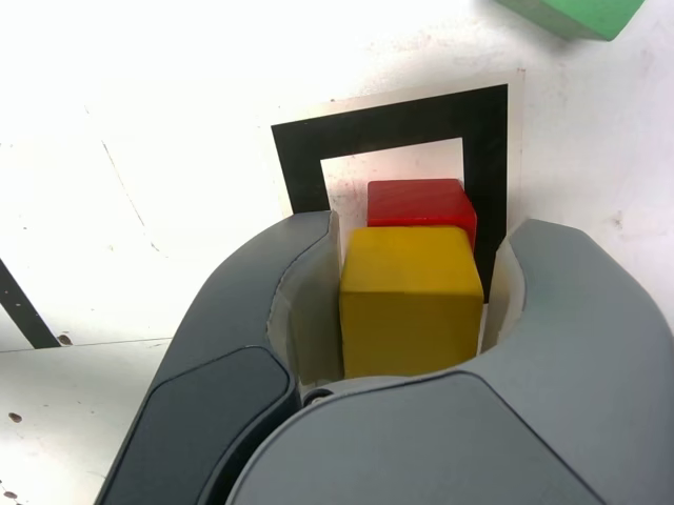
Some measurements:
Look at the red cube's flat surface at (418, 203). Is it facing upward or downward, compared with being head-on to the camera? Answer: Up.
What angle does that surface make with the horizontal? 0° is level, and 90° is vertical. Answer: 90°.
